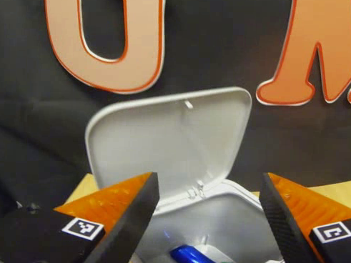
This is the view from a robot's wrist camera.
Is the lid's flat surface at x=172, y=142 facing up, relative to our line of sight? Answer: No.
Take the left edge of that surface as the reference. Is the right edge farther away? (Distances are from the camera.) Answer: Yes.
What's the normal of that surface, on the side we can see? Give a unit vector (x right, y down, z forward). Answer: [0.48, 0.55, -0.68]
